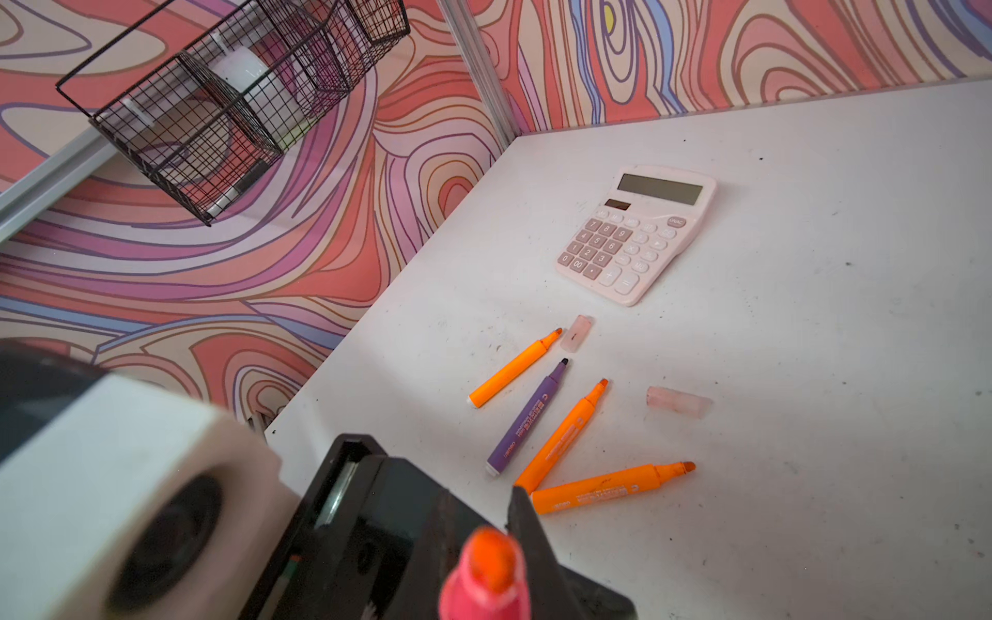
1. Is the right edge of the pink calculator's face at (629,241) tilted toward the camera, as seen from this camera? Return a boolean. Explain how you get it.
Normal (right, down, forward): [-0.54, -0.51, -0.67]
Result: True
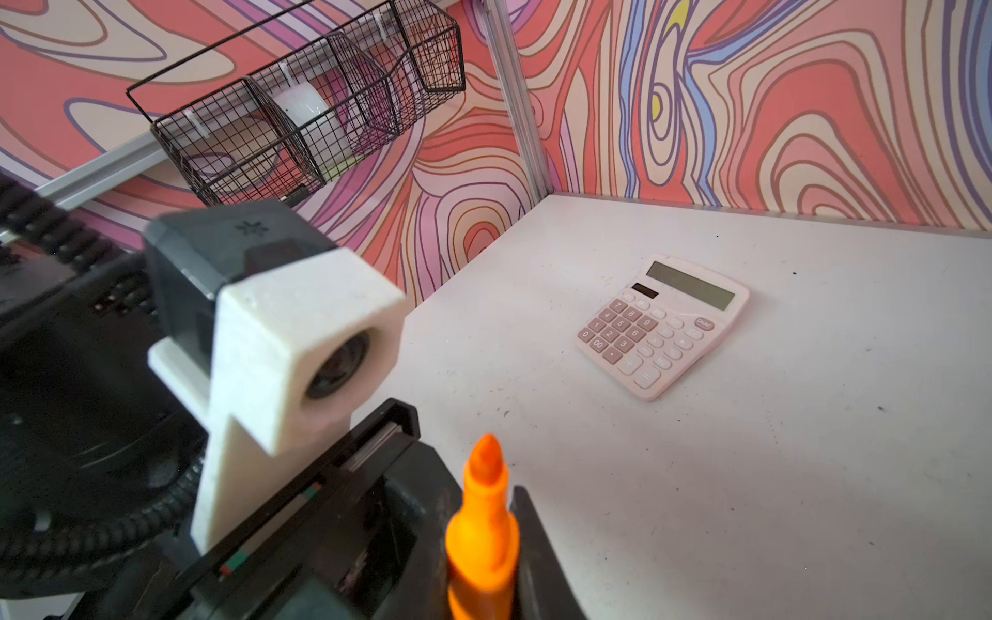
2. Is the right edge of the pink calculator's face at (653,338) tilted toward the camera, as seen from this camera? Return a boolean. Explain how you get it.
Normal (right, down, forward): [-0.45, -0.64, -0.62]
Result: True
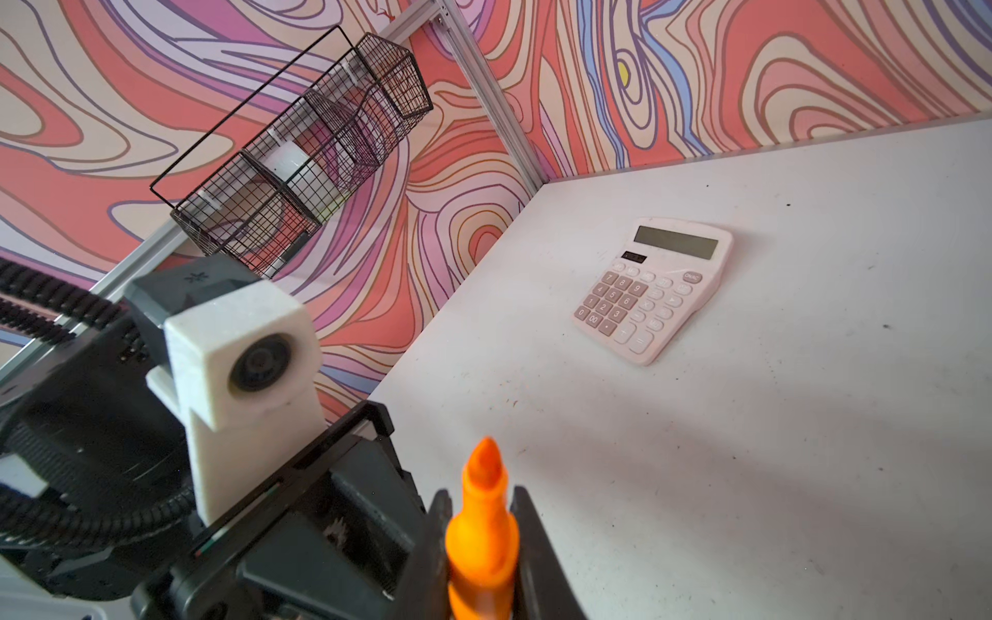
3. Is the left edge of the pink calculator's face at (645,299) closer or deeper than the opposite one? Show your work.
Normal (right, down, forward): [-0.64, -0.55, -0.54]
Result: Deeper
